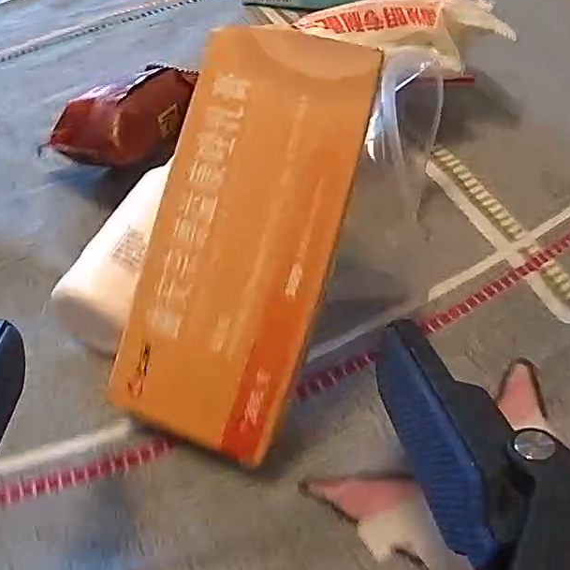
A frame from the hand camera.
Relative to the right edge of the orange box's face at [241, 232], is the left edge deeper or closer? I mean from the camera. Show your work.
Normal (right, down, forward): x=-0.34, y=0.06, z=-0.94
Result: Deeper
